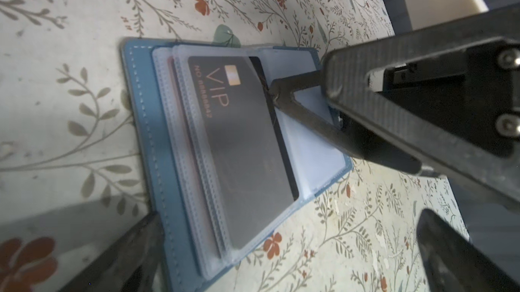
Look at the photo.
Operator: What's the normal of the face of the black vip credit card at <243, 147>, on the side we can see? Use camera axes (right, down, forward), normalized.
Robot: [0.69, -0.17, -0.70]
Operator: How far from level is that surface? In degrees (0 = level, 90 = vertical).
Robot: 1°.
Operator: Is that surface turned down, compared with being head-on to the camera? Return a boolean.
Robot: False
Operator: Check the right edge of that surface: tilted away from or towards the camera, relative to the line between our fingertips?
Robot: Away from the camera.
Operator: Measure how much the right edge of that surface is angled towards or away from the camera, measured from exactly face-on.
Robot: 41° away from the camera.
